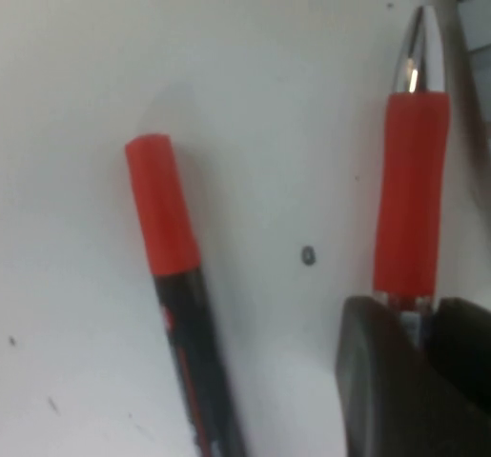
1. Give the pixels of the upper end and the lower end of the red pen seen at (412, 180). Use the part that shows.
(423, 6) and (402, 343)
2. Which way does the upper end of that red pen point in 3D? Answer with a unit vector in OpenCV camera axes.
(0.07, -1.00, 0.04)
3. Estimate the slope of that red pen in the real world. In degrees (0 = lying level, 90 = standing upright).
8 degrees
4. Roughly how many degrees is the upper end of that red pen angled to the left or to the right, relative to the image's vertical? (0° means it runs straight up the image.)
4 degrees right
